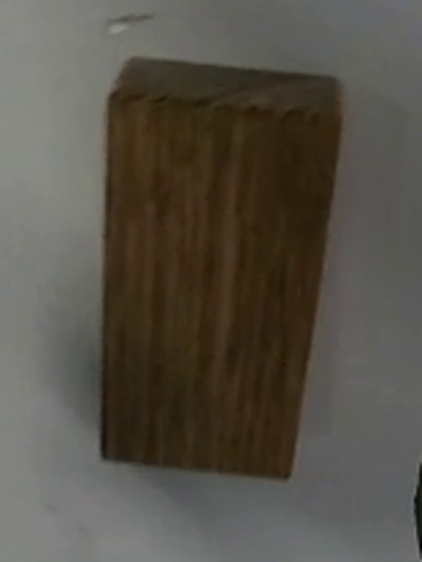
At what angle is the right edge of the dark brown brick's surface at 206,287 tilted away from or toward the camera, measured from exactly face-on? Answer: 5° toward the camera.
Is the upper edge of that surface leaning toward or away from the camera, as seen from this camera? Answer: Toward the camera.
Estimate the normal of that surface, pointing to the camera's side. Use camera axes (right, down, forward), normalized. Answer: [-0.08, 0.50, -0.86]
